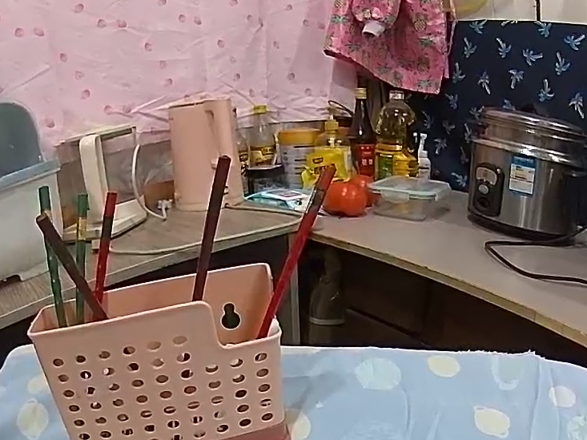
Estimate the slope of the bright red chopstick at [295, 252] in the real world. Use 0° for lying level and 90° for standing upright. 59 deg
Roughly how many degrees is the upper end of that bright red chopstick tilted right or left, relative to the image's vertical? right by 22 deg
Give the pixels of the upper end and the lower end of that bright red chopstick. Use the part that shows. [331, 166] and [260, 339]
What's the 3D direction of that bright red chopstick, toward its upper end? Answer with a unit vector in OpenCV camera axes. x=0.37, y=-0.93, z=0.05
